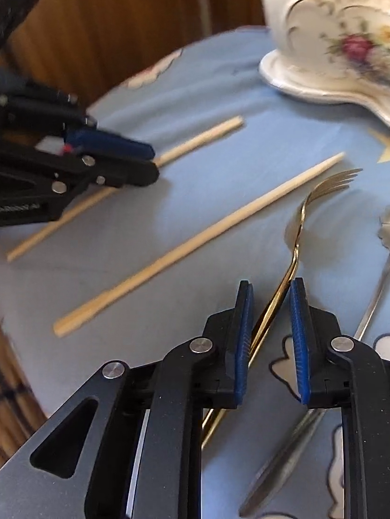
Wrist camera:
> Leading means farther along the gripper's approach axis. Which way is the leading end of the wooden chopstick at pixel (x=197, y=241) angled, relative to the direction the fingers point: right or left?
right
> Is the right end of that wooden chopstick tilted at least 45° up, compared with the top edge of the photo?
nope
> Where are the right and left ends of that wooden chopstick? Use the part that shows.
(x=345, y=153) and (x=54, y=332)
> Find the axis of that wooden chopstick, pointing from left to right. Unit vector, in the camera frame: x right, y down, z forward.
[0.85, -0.53, 0.04]
